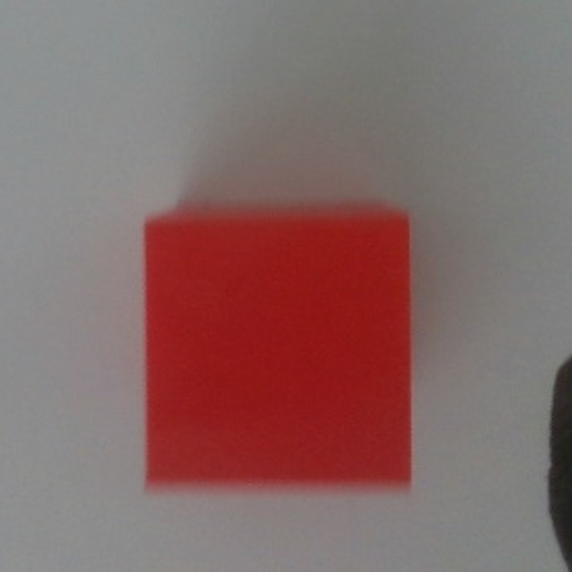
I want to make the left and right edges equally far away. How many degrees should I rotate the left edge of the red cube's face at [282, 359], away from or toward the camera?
Turn it toward the camera by 2 degrees.
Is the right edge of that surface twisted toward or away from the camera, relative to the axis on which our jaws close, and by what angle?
Toward the camera by 4 degrees.
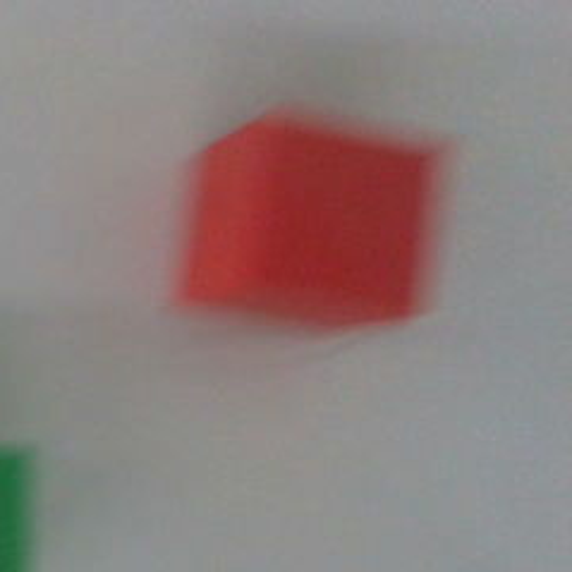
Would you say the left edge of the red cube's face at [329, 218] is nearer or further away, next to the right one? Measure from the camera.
Nearer.
